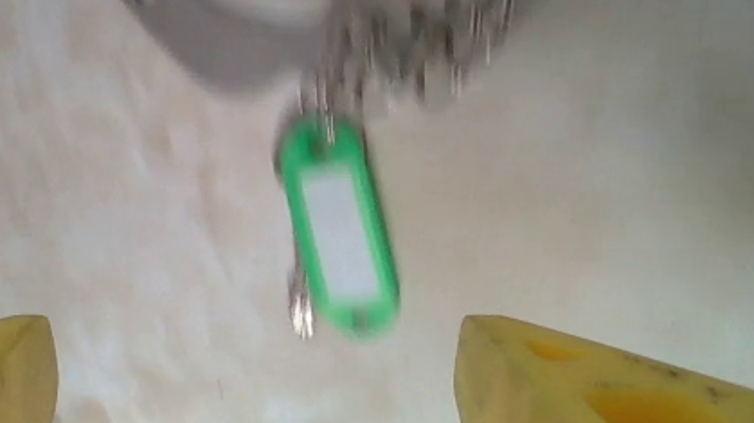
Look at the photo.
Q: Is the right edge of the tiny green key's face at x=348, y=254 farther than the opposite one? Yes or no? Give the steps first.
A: Normal (right, down, forward): (-0.51, 0.19, -0.84)
Result: no
